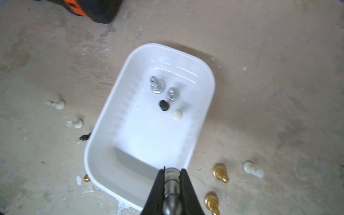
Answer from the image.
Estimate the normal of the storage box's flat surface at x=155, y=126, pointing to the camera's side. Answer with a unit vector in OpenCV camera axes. [-0.07, -0.16, -0.98]
